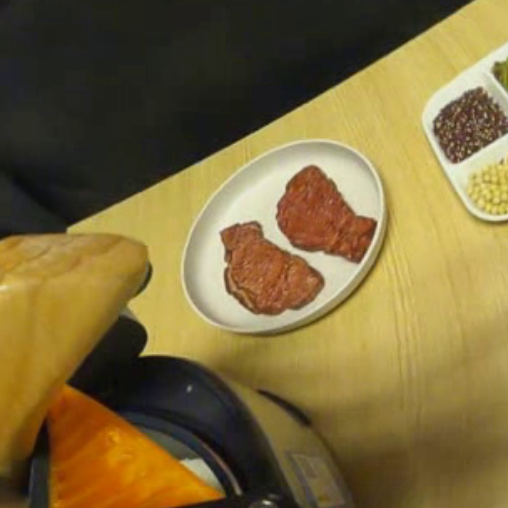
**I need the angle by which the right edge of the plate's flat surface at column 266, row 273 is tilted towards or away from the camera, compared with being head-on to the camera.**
33° towards the camera

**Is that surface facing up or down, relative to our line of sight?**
up

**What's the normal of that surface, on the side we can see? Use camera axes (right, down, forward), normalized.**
(-0.52, -0.43, -0.74)

